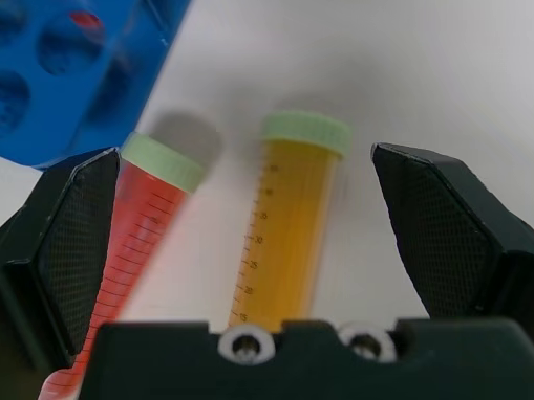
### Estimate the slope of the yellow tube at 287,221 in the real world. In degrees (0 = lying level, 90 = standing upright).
5 degrees

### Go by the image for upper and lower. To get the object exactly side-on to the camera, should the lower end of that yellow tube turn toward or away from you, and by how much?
Turn it 2 degrees toward me

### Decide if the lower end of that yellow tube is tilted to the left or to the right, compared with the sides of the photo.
Left

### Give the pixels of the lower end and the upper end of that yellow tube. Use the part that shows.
261,336 and 311,112

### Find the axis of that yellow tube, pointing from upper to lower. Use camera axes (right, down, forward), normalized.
(-0.23, 0.97, -0.01)

